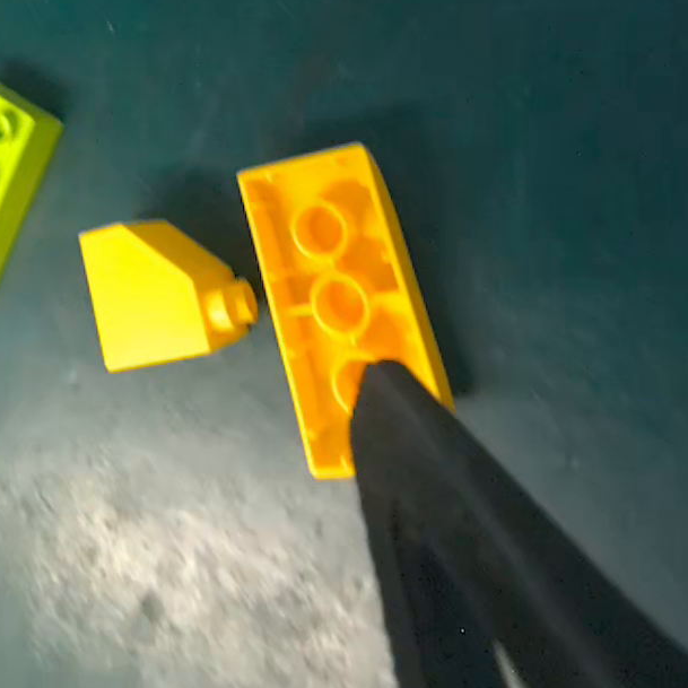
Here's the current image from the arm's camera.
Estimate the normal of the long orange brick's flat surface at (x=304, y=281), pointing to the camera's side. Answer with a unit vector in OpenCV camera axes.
[-0.14, 0.12, -0.98]
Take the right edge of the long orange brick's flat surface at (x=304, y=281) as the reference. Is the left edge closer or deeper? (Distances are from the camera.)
Deeper.
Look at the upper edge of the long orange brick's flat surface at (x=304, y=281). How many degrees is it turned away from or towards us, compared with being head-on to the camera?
Towards by 3 deg.
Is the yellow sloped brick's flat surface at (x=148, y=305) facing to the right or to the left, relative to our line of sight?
Left.
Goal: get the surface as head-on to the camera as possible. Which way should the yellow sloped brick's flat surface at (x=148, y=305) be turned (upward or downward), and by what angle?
Turn it up by 7 deg.
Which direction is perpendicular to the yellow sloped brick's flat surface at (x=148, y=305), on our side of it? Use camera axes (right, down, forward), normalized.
[-0.17, 0.15, -0.97]
